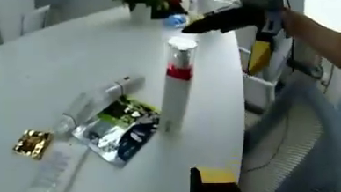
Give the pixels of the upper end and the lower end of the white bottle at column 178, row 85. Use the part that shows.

column 183, row 37 and column 168, row 133

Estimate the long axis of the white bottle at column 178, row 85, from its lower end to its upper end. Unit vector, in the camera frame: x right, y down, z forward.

(0.15, -0.87, -0.47)

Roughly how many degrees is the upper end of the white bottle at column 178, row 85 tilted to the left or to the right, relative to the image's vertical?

Right by 9°

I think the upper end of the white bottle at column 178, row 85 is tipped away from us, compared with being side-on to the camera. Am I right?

No

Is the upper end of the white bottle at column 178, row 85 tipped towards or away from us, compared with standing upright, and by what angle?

Away by 5°

